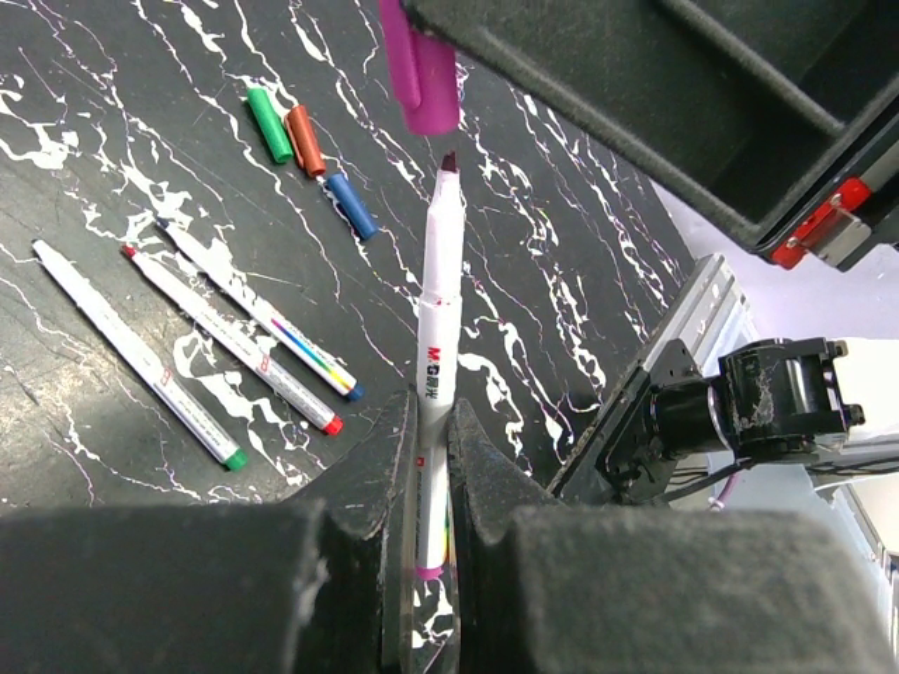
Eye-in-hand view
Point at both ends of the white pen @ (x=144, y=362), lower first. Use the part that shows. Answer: (x=240, y=468) and (x=34, y=240)
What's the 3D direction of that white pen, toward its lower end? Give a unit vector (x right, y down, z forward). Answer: (0.61, 0.77, 0.18)
